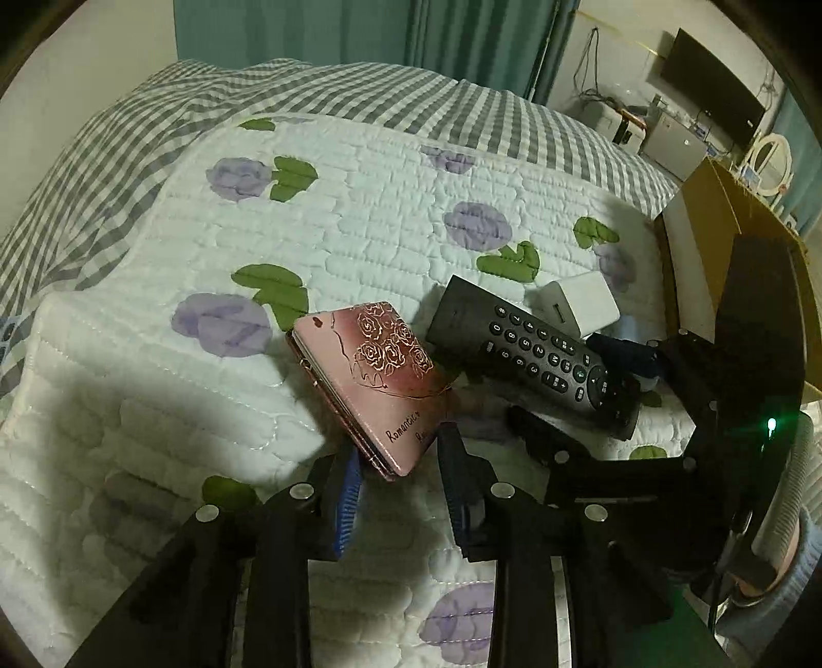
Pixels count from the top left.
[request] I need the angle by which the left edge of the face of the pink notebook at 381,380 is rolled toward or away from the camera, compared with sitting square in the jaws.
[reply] 33° toward the camera
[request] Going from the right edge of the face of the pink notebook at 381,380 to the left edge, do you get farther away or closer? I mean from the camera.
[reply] Closer
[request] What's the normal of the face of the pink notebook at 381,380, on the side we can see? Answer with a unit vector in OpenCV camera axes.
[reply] (0.58, -0.53, -0.62)
